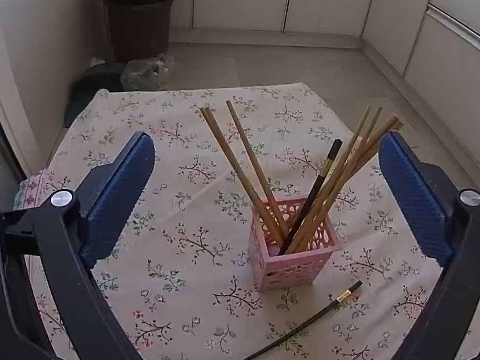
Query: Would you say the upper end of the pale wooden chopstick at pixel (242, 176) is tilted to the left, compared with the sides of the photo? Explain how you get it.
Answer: Ends: upper (203, 107); lower (283, 243)
Result: Yes
